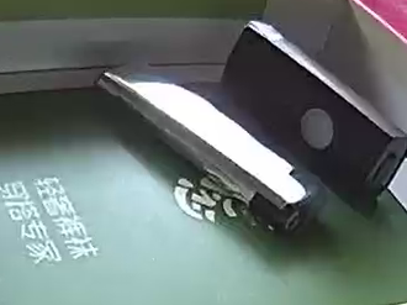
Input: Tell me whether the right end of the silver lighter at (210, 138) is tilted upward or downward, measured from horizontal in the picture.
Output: down
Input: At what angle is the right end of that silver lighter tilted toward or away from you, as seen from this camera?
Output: 29° toward
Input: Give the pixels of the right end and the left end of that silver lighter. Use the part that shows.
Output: (307, 218) and (109, 62)
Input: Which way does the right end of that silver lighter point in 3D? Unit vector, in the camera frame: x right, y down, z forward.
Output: x=0.69, y=0.56, z=-0.46
